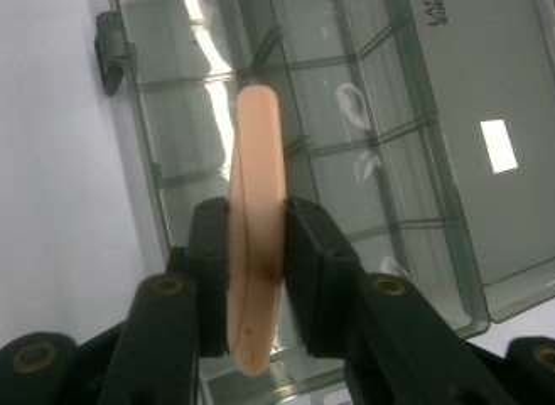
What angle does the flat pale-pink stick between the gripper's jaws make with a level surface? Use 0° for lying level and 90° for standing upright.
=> 13°
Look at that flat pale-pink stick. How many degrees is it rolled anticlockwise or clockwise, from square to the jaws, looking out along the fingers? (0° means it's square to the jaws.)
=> 0°
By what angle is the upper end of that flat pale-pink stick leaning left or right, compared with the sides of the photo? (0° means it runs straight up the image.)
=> Right by 2°
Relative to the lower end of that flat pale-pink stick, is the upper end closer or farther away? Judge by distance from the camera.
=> Closer
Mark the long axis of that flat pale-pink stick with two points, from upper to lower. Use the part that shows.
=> <259, 85> and <251, 375>
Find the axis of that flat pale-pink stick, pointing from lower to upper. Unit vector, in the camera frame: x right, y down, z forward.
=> (0.03, -0.99, -0.14)
